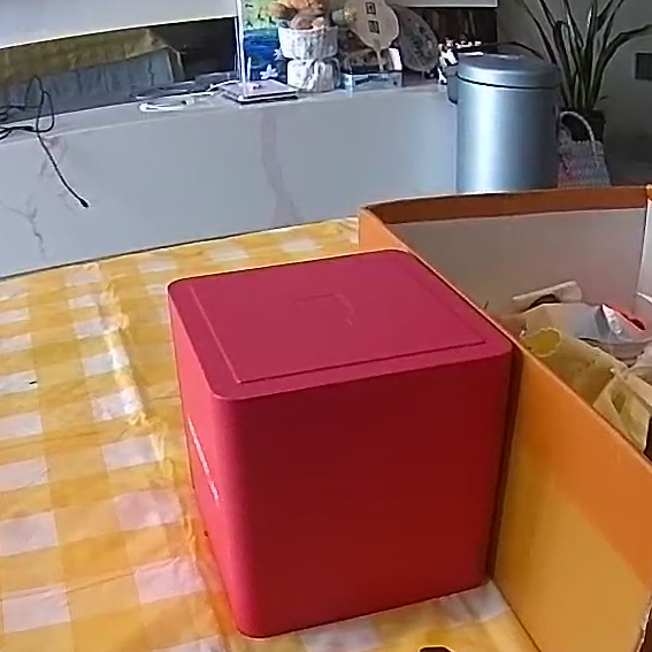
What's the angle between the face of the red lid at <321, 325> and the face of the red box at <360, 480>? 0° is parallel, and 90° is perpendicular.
88°

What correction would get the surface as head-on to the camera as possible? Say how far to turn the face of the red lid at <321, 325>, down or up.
turn it down by 64°

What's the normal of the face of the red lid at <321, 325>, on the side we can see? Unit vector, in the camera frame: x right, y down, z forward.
(-0.01, -0.90, -0.44)

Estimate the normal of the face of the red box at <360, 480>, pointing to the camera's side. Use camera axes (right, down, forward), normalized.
(0.31, 0.39, -0.87)

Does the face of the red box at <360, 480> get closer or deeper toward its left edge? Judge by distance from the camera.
closer

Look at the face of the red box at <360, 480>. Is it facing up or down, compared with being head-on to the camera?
down

